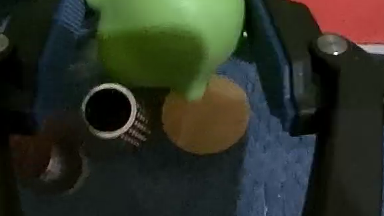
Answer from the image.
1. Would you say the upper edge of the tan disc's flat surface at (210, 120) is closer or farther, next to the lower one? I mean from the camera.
farther
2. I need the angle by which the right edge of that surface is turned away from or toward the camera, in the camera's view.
8° toward
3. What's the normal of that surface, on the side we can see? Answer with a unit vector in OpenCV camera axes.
[-0.17, -0.22, -0.96]
